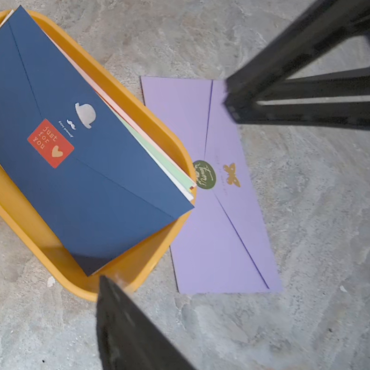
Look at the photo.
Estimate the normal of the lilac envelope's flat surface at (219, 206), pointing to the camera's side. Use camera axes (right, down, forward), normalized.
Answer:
x=0.58, y=-0.15, z=-0.80
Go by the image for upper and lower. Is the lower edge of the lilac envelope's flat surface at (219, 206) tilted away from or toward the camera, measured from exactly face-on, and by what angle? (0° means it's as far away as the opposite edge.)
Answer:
toward by 9°
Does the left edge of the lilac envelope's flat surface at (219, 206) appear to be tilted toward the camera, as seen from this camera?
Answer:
yep
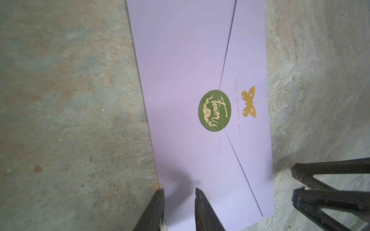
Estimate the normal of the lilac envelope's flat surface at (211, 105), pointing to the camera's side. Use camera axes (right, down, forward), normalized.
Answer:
x=0.35, y=0.08, z=-0.93
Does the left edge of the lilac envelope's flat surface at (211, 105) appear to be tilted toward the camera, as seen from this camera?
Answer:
yep
